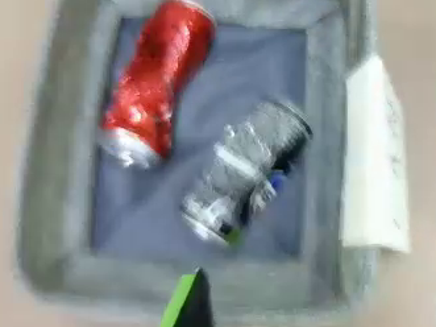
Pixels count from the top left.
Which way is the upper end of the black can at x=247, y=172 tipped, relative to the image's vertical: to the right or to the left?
Right
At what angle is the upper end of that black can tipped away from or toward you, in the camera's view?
Away by 2°
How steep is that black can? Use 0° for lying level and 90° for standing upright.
11°
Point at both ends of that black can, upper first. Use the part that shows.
x=294, y=108 and x=200, y=236
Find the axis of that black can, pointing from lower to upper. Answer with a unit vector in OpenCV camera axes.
(0.60, -0.80, 0.01)
